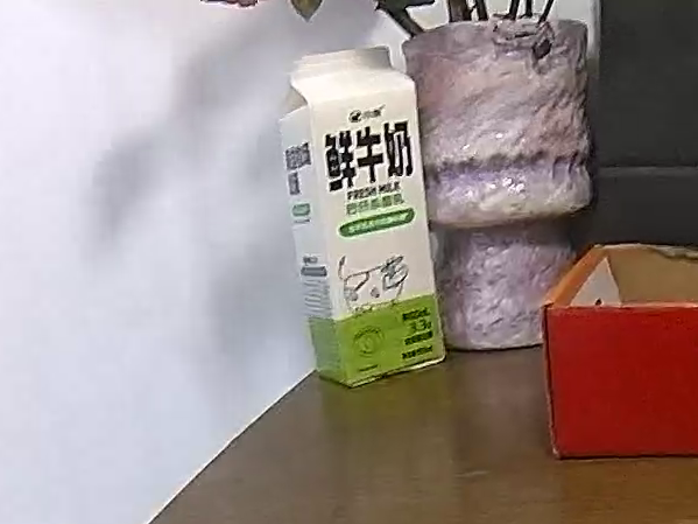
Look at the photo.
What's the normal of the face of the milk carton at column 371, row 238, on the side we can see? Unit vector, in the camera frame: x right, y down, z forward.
x=0.32, y=0.02, z=-0.95

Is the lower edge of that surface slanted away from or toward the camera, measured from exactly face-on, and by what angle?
0 degrees.

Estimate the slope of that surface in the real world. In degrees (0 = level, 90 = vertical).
89 degrees.

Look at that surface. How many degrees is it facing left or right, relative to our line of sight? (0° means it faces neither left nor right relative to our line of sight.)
Right by 20 degrees.

